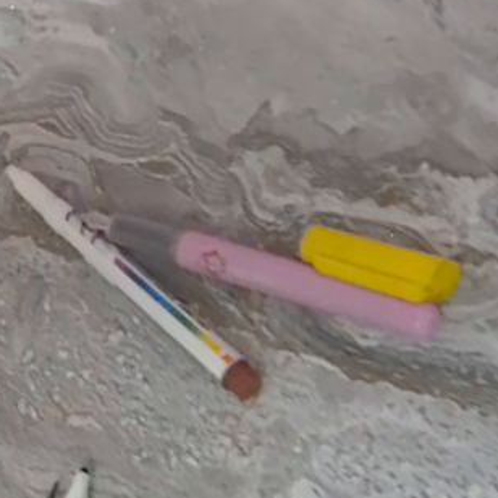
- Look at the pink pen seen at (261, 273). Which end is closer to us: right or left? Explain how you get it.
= Ends: right (437, 328); left (101, 223)
Axis, left to right (right, down, forward): x=0.83, y=0.24, z=-0.51
Result: right
